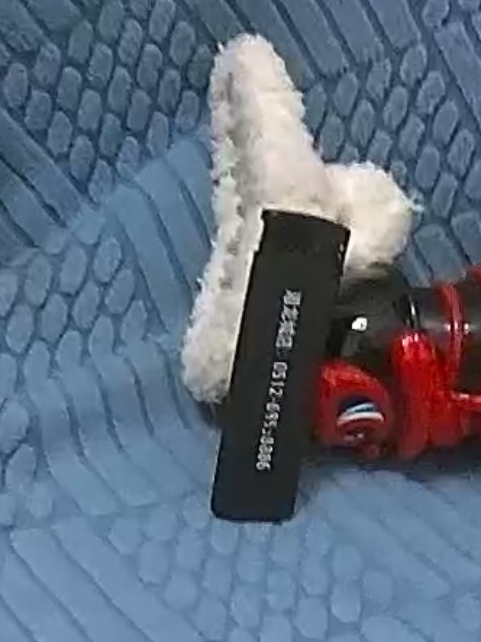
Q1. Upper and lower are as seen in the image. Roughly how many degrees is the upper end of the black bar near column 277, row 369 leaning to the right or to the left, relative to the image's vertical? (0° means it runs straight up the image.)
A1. 11 degrees right

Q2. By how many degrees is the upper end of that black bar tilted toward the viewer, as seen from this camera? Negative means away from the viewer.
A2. 11

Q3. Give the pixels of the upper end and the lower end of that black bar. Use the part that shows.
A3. column 309, row 215 and column 249, row 524

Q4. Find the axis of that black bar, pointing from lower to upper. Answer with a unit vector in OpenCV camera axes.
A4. [0.17, -0.97, -0.16]

